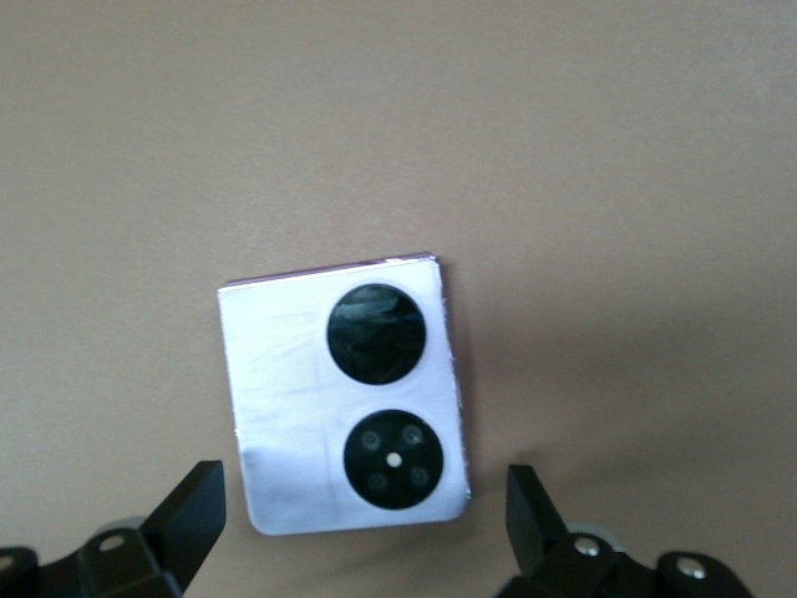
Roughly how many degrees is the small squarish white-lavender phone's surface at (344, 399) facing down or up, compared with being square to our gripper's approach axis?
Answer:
7 degrees up.
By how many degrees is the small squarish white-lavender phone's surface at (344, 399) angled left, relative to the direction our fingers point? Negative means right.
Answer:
7
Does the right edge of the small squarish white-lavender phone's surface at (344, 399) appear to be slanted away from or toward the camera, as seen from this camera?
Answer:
Toward the camera.
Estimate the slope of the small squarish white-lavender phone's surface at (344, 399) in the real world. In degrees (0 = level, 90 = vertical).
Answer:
0 degrees.
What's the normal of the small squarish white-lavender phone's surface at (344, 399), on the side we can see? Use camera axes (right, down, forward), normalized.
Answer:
x=-0.12, y=0.00, z=-0.99
